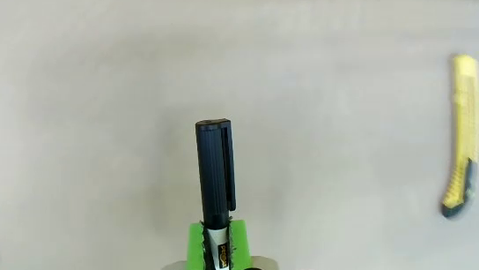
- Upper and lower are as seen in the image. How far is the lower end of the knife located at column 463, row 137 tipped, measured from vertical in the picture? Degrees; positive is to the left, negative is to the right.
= 2
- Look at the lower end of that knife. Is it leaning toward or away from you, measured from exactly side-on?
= Away
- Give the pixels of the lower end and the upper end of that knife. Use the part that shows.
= column 455, row 218 and column 460, row 55
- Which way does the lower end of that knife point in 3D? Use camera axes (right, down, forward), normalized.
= [0.18, 0.95, 0.25]
